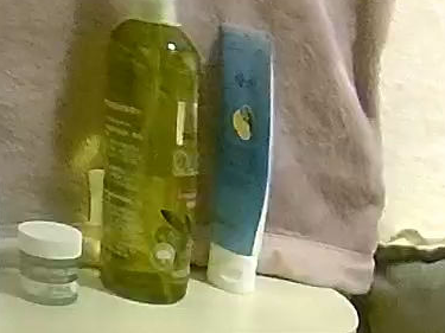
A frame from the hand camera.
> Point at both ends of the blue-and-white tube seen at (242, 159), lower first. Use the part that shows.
(229, 291) and (246, 27)
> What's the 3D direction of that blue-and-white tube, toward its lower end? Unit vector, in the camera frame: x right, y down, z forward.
[-0.14, 0.99, 0.08]
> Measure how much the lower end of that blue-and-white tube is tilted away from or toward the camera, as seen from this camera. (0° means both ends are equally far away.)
4° away
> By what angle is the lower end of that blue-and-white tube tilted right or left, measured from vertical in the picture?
4° left
